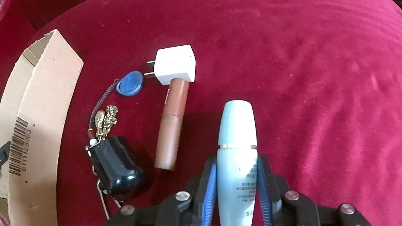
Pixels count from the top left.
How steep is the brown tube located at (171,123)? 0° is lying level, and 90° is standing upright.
3°
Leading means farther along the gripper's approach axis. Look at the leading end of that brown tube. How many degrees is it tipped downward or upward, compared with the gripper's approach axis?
Up by 56°
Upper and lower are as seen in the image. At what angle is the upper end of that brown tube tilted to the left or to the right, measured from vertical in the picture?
Right by 10°
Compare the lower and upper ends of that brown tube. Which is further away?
Upper
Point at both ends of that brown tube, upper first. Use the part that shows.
(180,78) and (164,169)
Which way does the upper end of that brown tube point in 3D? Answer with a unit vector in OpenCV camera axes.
x=0.14, y=-0.94, z=0.31
